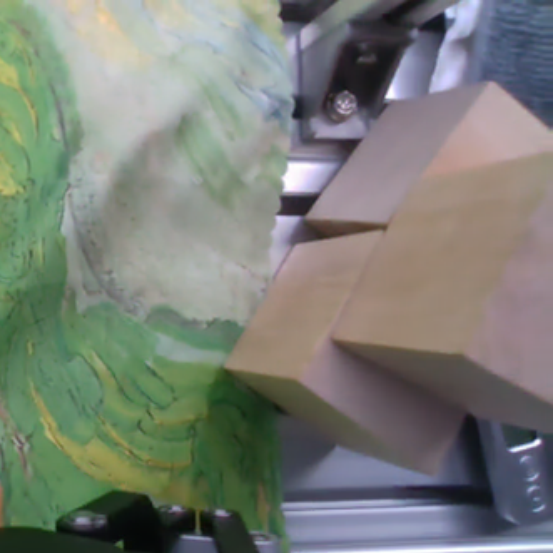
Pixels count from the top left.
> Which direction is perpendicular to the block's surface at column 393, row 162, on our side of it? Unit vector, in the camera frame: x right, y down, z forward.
(-0.72, -0.57, -0.39)
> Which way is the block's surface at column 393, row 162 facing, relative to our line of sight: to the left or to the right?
Left
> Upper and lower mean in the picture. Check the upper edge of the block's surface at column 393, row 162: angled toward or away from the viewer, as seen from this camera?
Away
